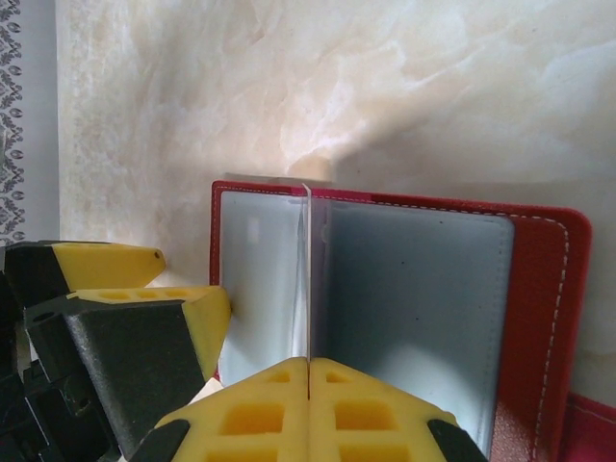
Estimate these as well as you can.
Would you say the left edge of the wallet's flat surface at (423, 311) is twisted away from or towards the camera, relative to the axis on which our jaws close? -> Away from the camera
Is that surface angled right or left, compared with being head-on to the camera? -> Left
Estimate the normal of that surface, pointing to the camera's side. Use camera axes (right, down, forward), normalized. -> [-0.73, 0.02, -0.68]
